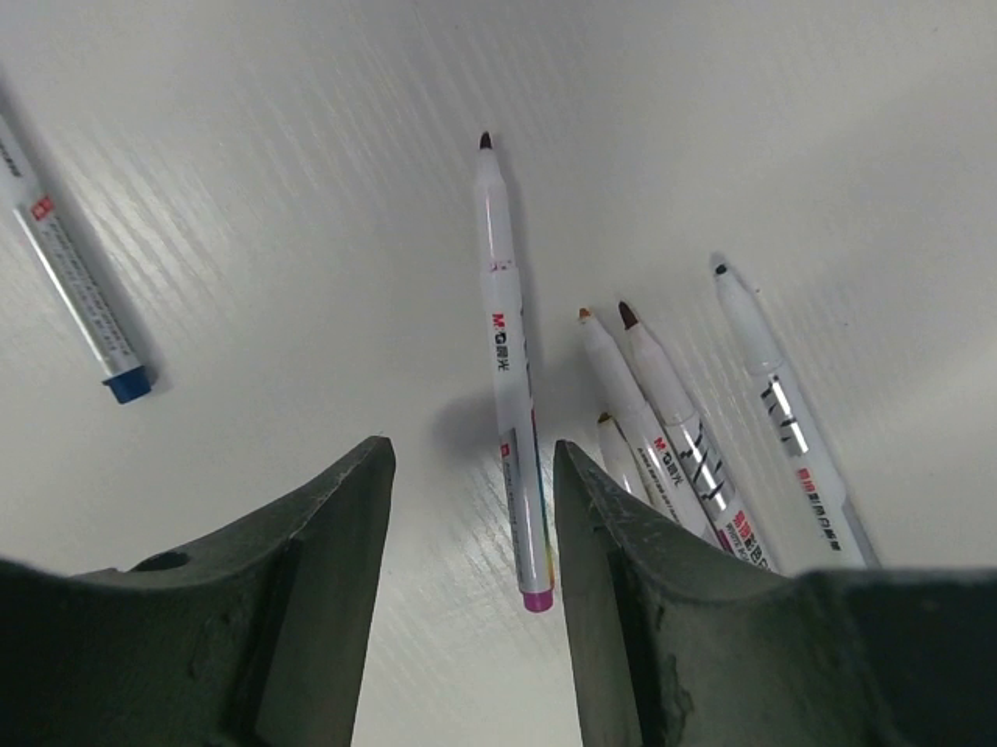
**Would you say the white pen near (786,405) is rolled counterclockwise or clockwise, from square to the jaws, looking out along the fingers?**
CCW

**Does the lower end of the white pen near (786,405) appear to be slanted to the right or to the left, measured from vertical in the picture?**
Right

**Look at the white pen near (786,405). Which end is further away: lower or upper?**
Lower

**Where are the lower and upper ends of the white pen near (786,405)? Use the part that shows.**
(861,570) and (717,256)

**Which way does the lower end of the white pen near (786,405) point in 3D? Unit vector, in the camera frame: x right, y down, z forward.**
(0.48, 0.86, 0.17)

